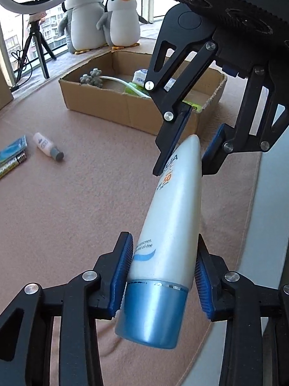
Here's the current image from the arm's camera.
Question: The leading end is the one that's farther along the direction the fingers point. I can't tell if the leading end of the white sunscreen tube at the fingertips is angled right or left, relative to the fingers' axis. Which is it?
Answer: Right.

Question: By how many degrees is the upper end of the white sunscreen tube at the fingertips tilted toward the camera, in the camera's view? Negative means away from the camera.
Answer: -34

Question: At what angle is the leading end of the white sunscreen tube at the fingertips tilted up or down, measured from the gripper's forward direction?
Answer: 35 degrees up.

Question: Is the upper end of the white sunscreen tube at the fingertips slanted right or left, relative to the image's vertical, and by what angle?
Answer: 12 degrees right.

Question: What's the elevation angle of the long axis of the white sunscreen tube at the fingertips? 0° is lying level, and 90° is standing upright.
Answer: 6 degrees.

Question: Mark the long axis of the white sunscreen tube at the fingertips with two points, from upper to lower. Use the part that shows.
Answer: (189, 133) and (143, 345)

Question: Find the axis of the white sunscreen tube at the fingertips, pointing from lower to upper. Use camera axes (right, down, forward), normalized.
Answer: x=0.25, y=-0.77, z=0.59

